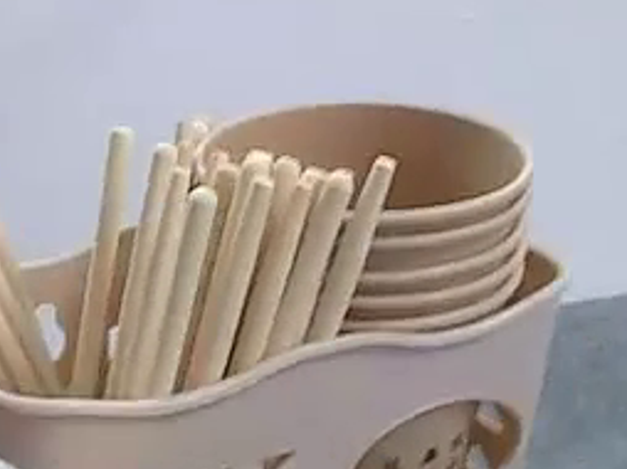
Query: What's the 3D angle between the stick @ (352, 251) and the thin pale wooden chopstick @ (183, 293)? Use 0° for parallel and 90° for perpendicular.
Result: 6 degrees
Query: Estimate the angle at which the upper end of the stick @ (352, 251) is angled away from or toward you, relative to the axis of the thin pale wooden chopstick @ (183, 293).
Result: 5 degrees toward
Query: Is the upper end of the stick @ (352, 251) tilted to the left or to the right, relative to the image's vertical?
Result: Right
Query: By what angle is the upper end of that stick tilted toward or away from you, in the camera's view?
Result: 19 degrees toward
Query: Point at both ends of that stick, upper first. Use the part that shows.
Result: (387, 156) and (319, 344)
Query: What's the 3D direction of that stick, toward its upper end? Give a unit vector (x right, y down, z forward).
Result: [0.29, -0.90, -0.31]
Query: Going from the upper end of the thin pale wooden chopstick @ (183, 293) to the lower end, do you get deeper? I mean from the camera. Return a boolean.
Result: True
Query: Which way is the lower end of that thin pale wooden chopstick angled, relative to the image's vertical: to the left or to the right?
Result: Left
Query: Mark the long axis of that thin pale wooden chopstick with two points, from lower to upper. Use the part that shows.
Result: (158, 398) and (208, 188)
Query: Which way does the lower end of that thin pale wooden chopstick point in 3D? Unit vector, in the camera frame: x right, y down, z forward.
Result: [-0.24, 0.94, 0.23]
